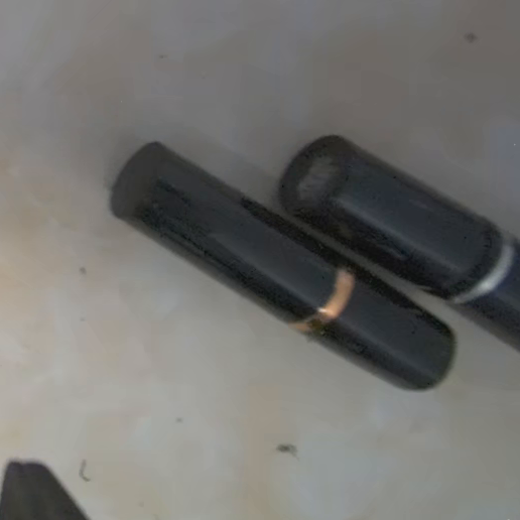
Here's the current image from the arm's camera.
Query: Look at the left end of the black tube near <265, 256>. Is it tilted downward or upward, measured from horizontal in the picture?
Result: upward
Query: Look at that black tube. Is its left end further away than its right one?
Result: no
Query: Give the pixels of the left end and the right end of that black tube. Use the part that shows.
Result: <122, 168> and <449, 369>
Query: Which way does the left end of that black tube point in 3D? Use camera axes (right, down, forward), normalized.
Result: (-0.74, -0.46, -0.50)
